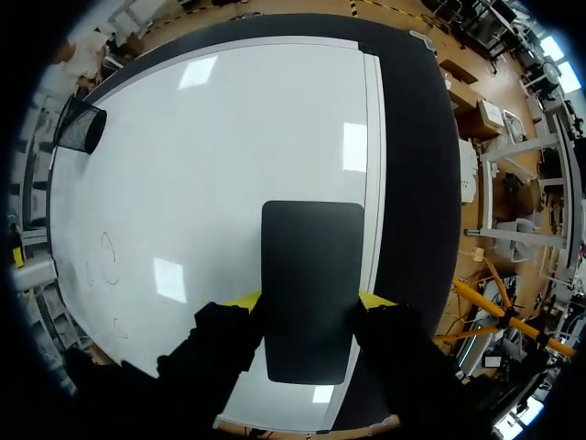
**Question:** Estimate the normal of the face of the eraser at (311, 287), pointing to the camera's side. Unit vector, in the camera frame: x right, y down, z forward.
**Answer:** (-0.09, -0.04, -1.00)

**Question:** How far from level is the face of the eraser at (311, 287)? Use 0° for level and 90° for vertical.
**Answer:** 5 degrees

